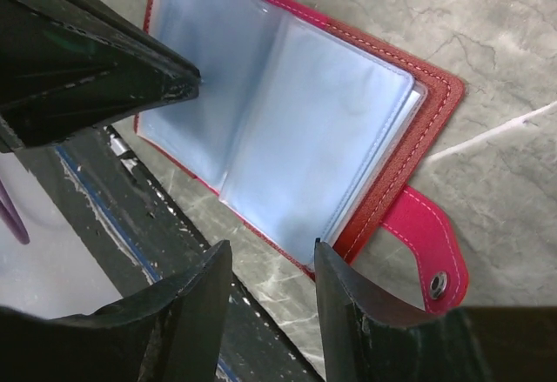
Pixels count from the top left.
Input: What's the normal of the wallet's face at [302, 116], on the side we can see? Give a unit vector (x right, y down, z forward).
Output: [-0.54, 0.21, -0.82]
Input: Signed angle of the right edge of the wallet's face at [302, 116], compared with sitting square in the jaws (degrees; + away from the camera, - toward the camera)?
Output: -31
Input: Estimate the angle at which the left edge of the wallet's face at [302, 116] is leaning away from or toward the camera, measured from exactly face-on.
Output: 29° away from the camera
